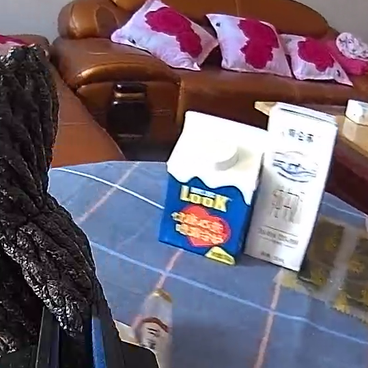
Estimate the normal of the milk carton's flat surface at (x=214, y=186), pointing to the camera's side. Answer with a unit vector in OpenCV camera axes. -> [-0.30, 0.39, -0.87]
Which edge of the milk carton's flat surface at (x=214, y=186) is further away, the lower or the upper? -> the lower edge
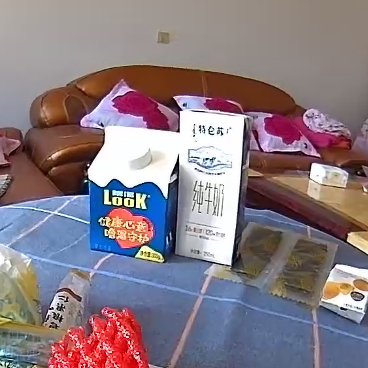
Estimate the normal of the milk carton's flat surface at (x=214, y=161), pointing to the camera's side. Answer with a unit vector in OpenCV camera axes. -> [-0.33, 0.19, -0.92]
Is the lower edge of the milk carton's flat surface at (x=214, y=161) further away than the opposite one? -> yes
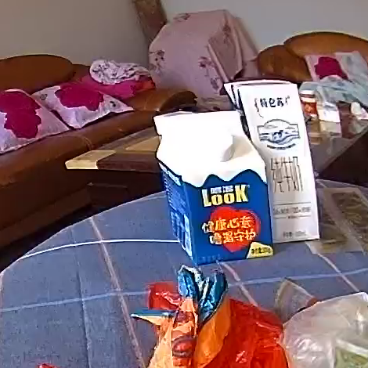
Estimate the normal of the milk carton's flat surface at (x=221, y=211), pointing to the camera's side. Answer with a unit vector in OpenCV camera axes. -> [0.31, 0.18, -0.94]
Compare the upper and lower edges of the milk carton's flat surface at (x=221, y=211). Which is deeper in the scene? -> the lower edge
